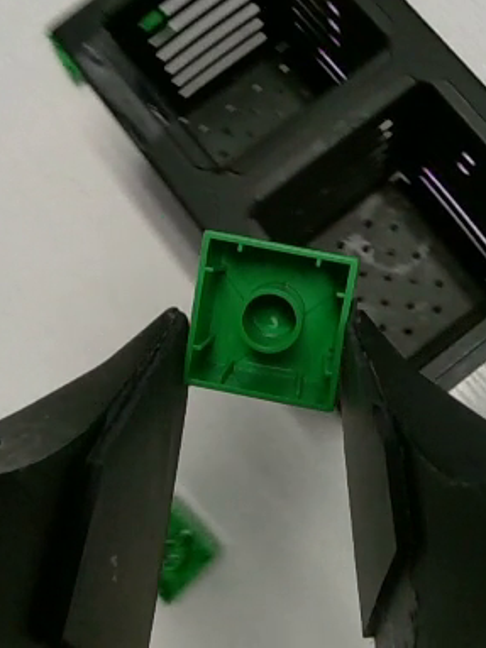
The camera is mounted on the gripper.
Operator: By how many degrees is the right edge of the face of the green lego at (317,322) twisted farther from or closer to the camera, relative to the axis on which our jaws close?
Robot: closer to the camera by 1°
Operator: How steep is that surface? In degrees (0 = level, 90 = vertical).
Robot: 5°
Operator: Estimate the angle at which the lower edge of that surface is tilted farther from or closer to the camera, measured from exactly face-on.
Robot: closer to the camera by 1°
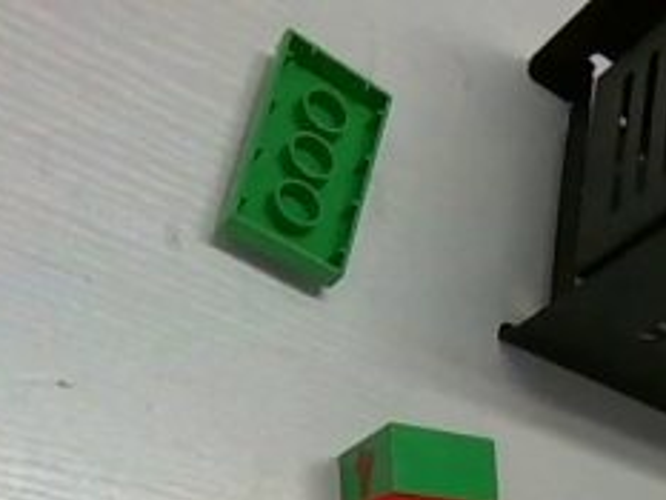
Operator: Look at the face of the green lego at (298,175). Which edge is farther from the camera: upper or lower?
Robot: the upper edge
